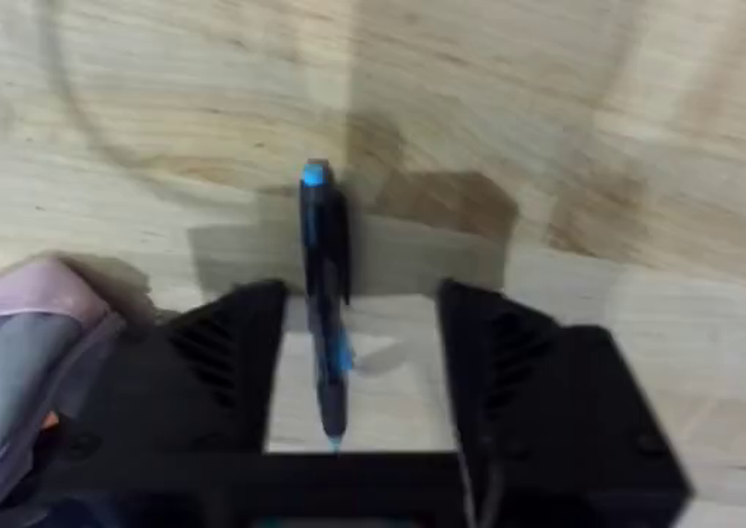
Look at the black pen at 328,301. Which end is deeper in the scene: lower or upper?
The lower end.
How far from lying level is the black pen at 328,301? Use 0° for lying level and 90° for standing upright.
0 deg.
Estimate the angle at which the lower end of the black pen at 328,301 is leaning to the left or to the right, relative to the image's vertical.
To the right by 2 deg.
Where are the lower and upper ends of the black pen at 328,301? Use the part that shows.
333,448 and 322,160
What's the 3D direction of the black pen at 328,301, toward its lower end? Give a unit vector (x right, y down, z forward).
[-0.02, 0.80, 0.60]
